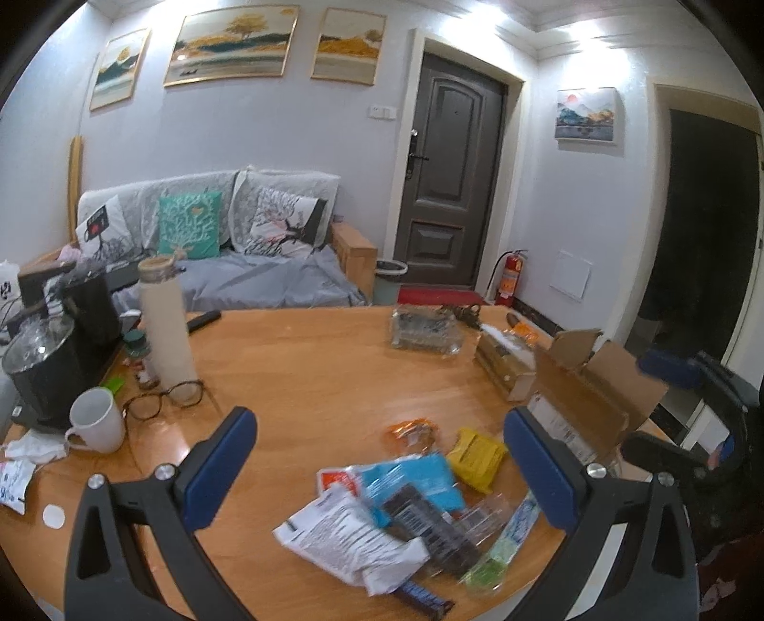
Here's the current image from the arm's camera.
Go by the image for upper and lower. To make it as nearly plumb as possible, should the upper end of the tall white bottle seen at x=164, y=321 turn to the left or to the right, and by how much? Turn it to the left by 2 deg.
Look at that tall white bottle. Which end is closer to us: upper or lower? The upper end.
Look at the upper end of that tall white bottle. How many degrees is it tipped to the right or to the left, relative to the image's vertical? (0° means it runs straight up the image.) To the left by 9 deg.
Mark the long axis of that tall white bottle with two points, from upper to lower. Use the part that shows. x=157, y=256 and x=178, y=386
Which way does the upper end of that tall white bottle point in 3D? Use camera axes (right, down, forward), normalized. (0.17, -0.91, -0.39)
